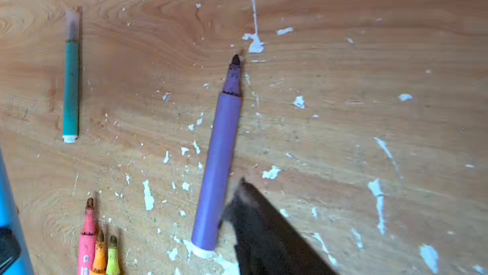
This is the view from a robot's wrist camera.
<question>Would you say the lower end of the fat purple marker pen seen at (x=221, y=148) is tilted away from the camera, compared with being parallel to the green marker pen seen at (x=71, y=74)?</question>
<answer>Yes.</answer>
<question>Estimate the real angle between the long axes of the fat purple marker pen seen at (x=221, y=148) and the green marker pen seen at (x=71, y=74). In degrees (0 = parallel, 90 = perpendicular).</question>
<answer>22 degrees.</answer>
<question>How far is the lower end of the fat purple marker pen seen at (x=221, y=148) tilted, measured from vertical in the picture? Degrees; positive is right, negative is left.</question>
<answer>-10</answer>
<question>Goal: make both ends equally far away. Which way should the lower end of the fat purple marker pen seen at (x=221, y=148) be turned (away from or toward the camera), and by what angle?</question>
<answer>Turn it toward the camera by 8 degrees.</answer>
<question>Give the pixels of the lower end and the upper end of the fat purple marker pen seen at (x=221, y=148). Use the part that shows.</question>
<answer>(x=201, y=255) and (x=238, y=55)</answer>
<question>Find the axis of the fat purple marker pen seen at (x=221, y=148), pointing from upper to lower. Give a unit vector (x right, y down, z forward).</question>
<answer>x=-0.24, y=0.97, z=0.10</answer>
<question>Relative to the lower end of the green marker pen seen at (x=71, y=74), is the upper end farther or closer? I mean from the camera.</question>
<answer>Farther.</answer>
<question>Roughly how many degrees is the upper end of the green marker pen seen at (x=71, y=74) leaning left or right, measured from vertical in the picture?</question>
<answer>Right by 1 degree.</answer>
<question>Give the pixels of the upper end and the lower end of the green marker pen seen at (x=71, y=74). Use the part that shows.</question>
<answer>(x=73, y=10) and (x=70, y=143)</answer>
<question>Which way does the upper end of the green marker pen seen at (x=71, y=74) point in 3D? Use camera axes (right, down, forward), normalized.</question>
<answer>x=-0.11, y=-0.99, z=0.07</answer>
